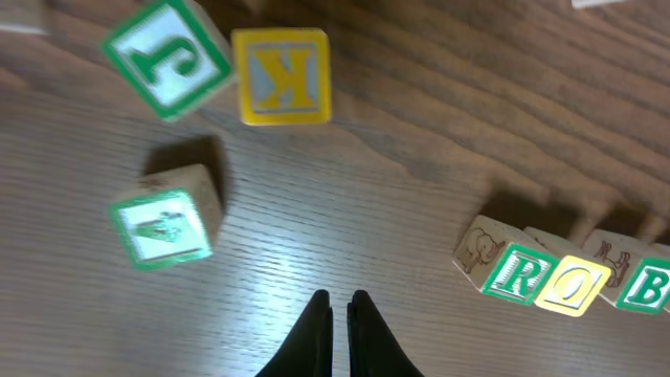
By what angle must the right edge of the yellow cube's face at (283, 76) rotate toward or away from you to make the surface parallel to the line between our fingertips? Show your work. Normal (right, down, forward): [0.13, 0.35, -0.93]
Line between the fingertips: [1.00, 0.01, -0.01]
Result: Turn it toward me by 8 degrees.
